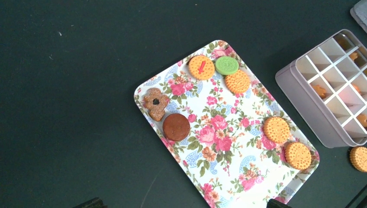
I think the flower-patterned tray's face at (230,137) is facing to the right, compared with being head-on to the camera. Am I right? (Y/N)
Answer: Y
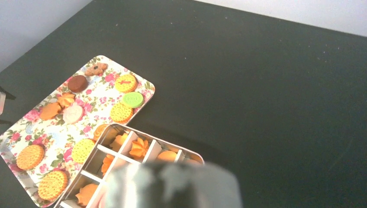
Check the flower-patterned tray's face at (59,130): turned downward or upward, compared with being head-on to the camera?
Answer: up
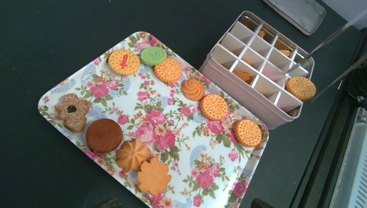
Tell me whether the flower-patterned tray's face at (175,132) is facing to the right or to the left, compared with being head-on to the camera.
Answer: right
